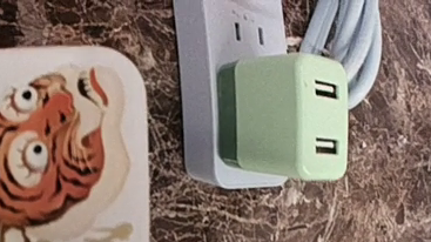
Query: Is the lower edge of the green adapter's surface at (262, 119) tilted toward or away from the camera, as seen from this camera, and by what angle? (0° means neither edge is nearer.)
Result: 4° toward
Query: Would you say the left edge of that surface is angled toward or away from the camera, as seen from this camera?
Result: away
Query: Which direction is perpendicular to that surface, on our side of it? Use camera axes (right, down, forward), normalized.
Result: [-0.82, -0.02, -0.57]
